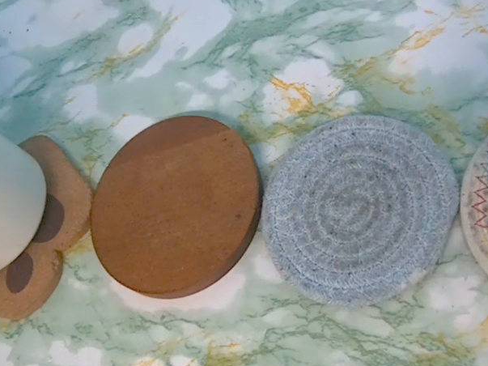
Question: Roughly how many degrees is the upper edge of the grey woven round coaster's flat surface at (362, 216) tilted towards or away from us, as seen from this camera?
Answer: 22° away from us.

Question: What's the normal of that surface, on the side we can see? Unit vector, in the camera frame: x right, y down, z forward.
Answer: [-0.30, -0.43, -0.85]

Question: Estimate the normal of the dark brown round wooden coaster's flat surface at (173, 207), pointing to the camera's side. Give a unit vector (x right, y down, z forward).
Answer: [-0.31, -0.44, -0.84]

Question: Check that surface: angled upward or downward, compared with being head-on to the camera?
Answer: Upward.

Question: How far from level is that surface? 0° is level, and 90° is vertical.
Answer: 0°.

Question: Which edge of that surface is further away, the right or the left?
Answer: The left edge.

